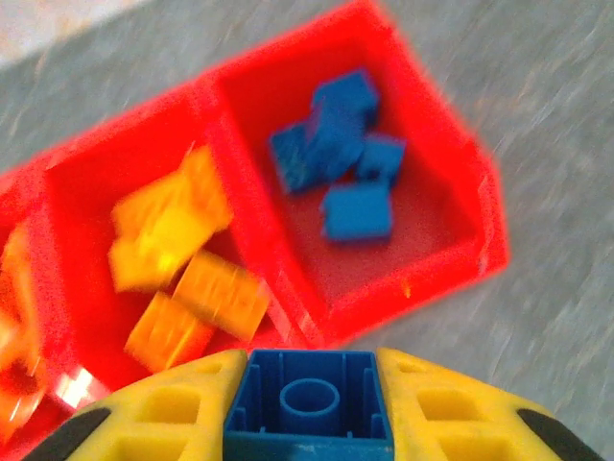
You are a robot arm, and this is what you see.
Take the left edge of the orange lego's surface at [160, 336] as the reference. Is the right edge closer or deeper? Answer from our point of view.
Closer
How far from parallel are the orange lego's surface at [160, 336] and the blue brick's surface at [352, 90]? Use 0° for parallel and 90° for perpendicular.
5°
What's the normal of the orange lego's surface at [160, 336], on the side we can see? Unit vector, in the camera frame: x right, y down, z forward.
(-0.11, -0.28, -0.95)
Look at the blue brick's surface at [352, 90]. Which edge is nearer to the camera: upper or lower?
Lower
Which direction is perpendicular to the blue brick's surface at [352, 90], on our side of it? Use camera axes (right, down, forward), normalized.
(-0.17, -0.22, -0.96)
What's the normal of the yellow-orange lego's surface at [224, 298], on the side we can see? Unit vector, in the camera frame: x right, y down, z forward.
(-0.22, -0.28, -0.93)
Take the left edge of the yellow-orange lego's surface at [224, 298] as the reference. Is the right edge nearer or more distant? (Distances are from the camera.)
Nearer
